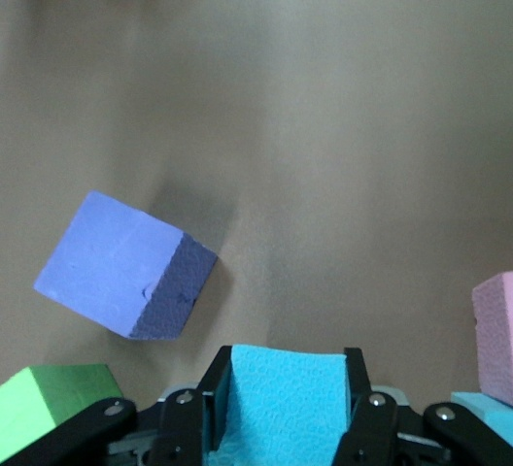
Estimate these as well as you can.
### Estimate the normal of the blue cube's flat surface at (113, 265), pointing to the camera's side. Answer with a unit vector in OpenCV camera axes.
[-0.18, -0.26, -0.95]

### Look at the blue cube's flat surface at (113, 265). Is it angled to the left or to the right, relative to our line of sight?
To the left.

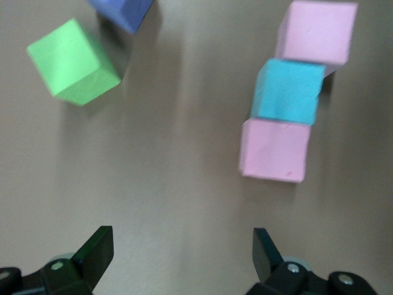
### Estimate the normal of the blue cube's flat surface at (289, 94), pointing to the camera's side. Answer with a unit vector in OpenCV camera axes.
[-0.06, 0.04, -1.00]

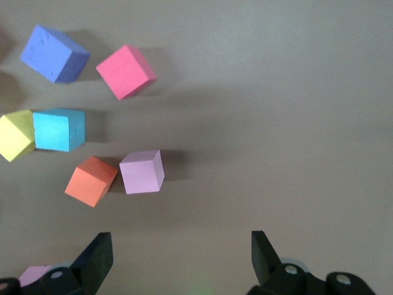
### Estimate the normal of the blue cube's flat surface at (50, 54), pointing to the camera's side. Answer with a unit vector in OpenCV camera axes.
[-0.05, 0.32, -0.95]

